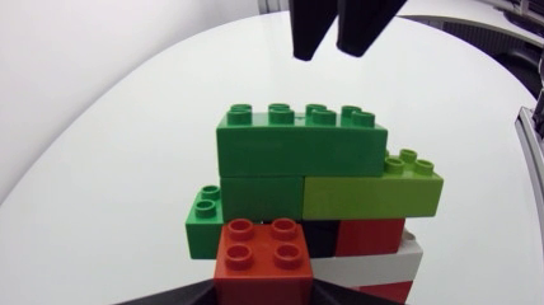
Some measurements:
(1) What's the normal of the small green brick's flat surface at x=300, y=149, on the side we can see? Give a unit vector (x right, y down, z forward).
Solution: [0.05, 0.26, -0.97]
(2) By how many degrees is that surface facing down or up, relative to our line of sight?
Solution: 14° down.
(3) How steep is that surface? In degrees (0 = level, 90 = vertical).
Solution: 64°.
